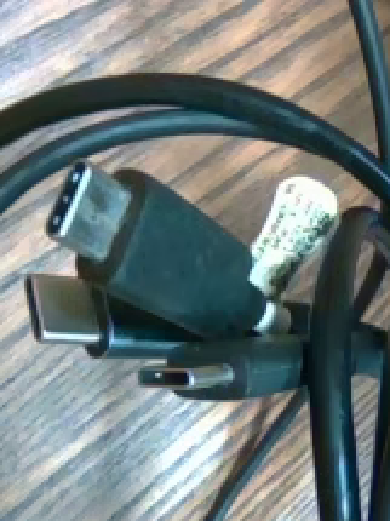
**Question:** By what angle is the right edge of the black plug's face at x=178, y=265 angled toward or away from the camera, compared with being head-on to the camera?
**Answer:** away from the camera by 33 degrees

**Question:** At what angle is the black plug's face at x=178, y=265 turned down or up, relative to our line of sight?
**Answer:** down by 2 degrees

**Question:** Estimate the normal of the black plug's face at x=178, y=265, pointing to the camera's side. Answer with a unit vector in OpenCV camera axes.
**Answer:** [0.56, 0.02, -0.83]

